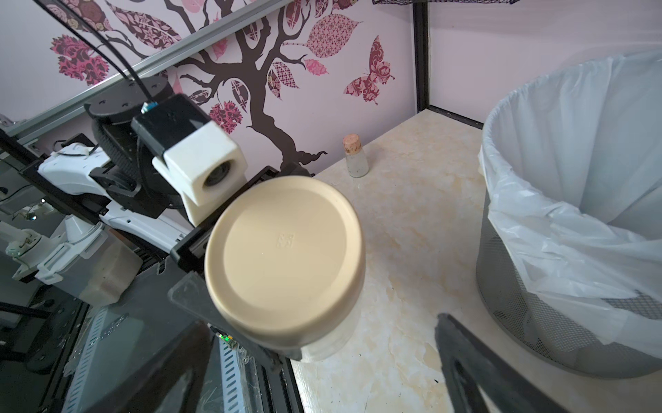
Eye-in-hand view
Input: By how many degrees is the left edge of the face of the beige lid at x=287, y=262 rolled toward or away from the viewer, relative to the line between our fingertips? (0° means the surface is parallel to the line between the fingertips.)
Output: away by 5 degrees
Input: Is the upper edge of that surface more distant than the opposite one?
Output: yes
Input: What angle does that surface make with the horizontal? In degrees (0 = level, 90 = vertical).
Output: 17 degrees
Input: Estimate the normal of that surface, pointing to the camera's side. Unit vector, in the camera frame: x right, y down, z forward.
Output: [-0.06, -0.53, -0.85]
